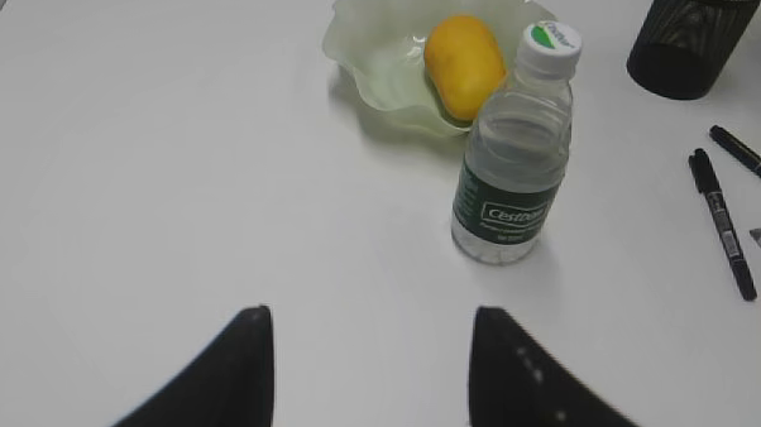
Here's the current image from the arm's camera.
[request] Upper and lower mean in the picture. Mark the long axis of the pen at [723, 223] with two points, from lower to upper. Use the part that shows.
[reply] [751, 300] and [696, 150]
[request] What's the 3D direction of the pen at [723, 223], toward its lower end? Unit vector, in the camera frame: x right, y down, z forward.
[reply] x=-0.07, y=0.77, z=-0.63
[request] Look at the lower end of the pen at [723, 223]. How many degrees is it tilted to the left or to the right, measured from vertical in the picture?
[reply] 20 deg right
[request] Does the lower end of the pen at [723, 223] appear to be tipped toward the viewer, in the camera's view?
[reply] yes
